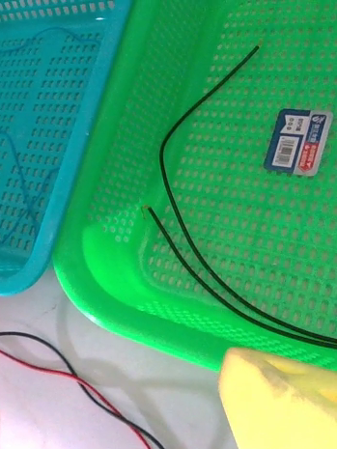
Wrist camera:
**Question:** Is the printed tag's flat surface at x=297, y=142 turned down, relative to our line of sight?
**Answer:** No

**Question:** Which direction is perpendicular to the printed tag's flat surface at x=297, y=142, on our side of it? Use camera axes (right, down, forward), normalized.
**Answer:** [-0.12, -0.30, -0.95]

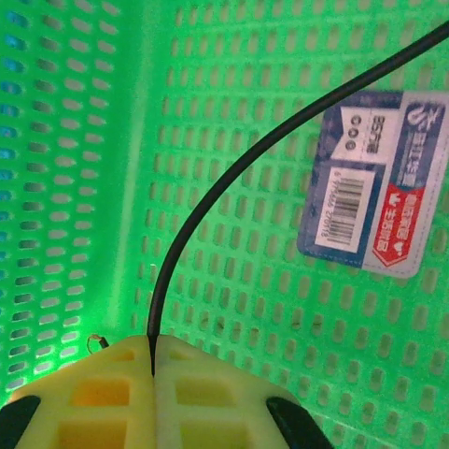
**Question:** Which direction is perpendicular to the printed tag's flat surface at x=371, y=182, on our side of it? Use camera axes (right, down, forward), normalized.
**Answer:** [-0.34, 0.06, -0.94]

